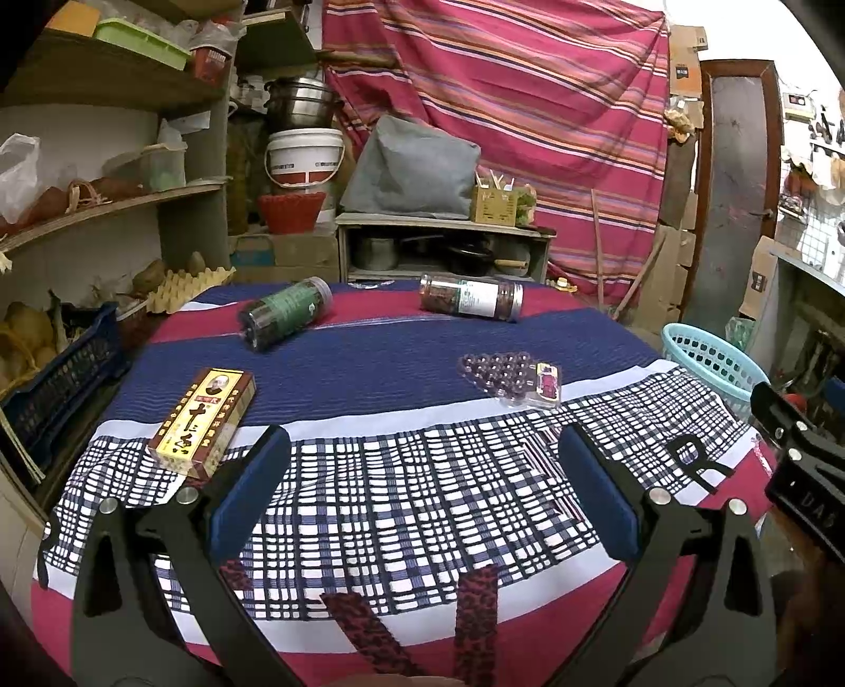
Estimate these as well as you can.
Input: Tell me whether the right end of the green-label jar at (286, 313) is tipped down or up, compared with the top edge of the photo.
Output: Up.
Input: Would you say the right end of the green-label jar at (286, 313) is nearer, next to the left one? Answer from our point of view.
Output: No.
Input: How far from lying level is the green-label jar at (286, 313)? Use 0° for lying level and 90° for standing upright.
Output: 3 degrees.
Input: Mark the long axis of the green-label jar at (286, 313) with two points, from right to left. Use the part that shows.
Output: (330, 289) and (243, 337)
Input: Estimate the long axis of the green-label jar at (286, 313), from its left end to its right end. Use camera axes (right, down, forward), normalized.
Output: x=0.46, y=-0.45, z=0.77
